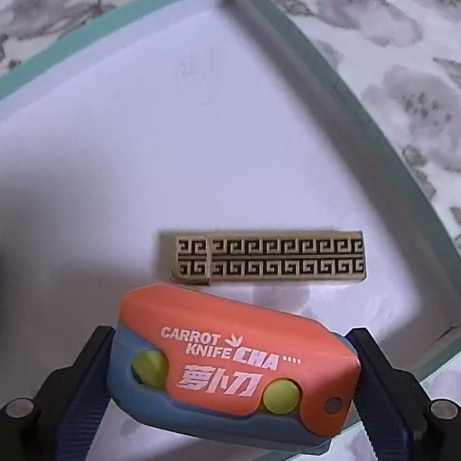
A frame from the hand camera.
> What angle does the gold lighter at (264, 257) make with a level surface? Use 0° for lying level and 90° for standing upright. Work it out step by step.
Ends: right (366, 256); left (161, 256)
Axis, left to right (right, down, forward): [1.00, 0.00, -0.07]
Up: [-0.08, -0.25, -0.97]
Result: 1 degree.
